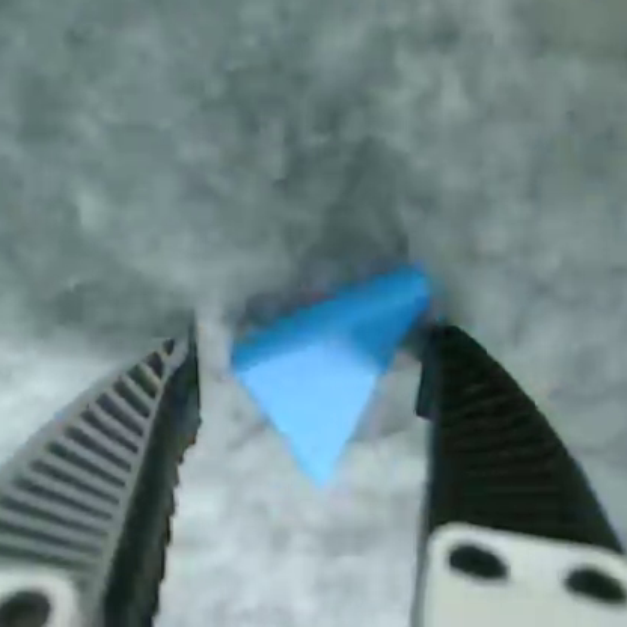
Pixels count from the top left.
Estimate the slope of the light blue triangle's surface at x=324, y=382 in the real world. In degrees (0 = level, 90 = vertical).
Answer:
2 degrees
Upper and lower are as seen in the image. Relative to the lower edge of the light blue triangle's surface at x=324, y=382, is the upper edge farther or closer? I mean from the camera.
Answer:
closer
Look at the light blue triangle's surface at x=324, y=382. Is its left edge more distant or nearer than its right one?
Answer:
nearer
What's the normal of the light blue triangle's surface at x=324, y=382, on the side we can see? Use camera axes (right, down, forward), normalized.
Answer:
(0.19, 0.55, -0.82)
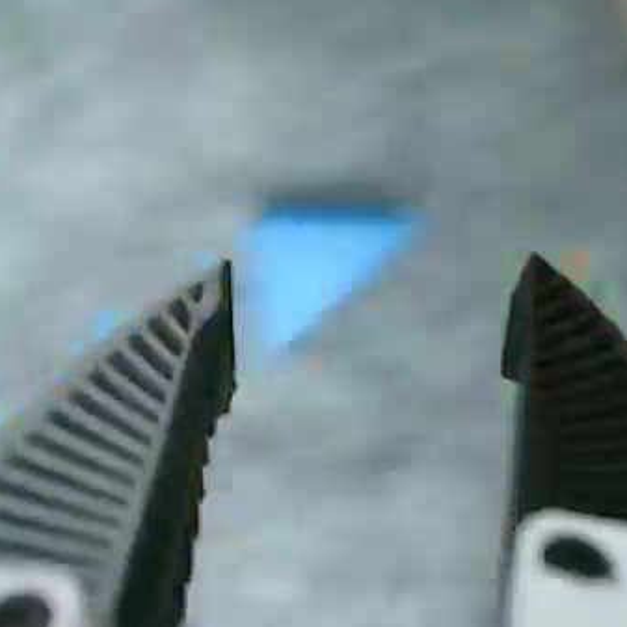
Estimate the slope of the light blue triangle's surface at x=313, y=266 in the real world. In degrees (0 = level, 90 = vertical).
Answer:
3 degrees
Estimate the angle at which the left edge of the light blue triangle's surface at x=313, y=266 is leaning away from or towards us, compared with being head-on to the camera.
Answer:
6 degrees away from us
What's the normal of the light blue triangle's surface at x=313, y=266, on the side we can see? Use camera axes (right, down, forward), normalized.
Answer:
(-0.09, 0.52, -0.85)
